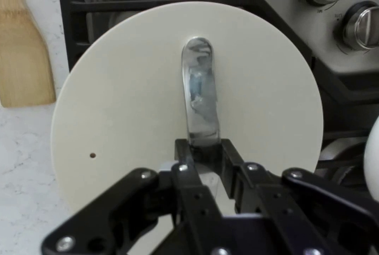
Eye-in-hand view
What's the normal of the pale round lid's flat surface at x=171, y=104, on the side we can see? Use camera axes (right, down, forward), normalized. (0.18, 0.26, -0.95)
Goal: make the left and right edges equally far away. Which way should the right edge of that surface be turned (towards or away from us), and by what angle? turn it 7° towards us
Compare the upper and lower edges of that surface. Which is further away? lower
